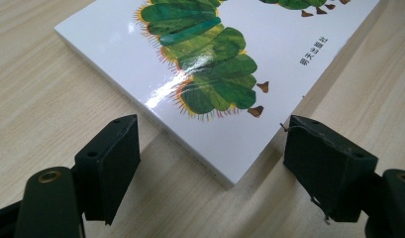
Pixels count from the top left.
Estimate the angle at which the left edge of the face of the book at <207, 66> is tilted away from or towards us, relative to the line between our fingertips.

1° towards us

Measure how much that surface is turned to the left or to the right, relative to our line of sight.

4° to the right

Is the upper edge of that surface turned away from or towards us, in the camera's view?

away from us

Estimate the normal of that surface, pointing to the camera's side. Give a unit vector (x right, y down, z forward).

x=0.05, y=-0.41, z=-0.91

